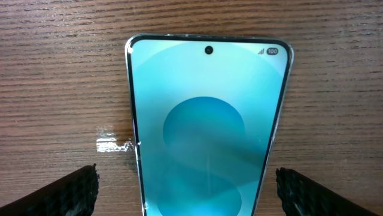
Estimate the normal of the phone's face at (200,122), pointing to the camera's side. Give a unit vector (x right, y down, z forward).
x=-0.01, y=0.39, z=-0.92
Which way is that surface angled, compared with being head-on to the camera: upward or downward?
down
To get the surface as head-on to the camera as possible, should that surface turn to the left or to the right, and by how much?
turn it left by 2°
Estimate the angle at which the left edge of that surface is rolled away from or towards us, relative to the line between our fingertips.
0°
